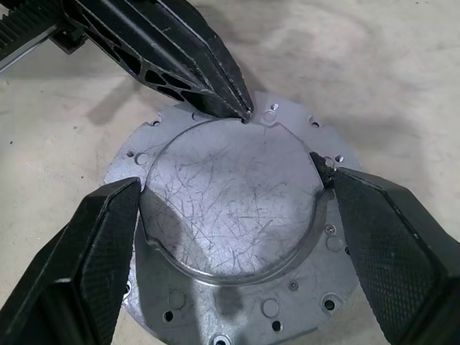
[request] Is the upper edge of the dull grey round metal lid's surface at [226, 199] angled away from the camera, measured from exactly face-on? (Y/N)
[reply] Y
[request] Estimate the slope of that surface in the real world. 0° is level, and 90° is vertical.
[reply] 1 degree
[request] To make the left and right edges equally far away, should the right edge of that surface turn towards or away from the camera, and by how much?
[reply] 0 degrees
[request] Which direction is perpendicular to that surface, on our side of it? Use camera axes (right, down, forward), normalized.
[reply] (0.01, -0.42, -0.91)
